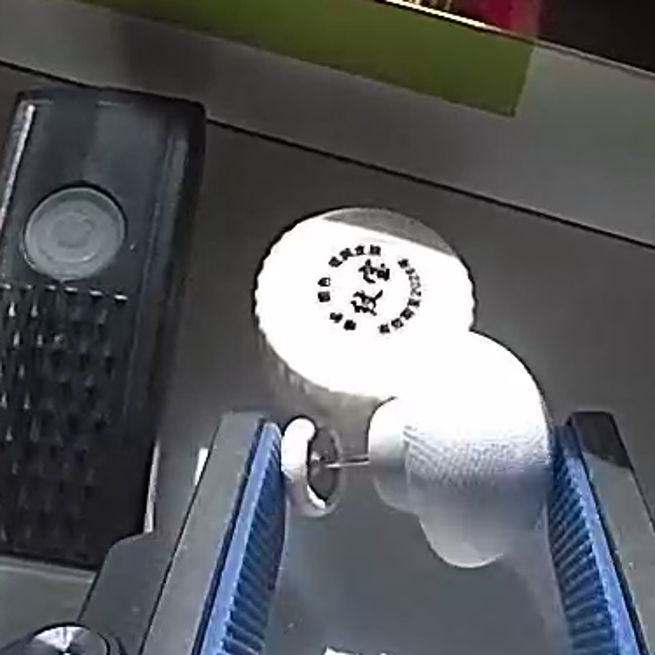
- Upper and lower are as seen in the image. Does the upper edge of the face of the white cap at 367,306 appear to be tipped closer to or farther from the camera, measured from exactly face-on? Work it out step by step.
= Normal (right, down, forward): (-0.01, -0.45, -0.89)
Result: Farther from the camera.
